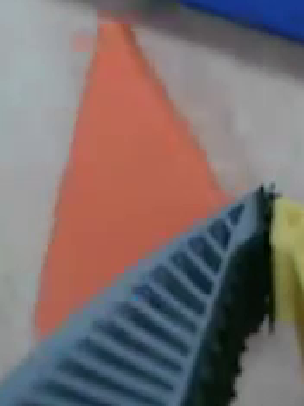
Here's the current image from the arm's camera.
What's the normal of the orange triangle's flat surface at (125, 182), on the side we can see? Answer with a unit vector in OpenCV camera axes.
x=-0.24, y=0.20, z=-0.95
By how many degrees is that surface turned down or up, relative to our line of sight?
10° down.
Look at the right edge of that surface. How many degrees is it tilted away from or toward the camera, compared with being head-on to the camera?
16° toward the camera.
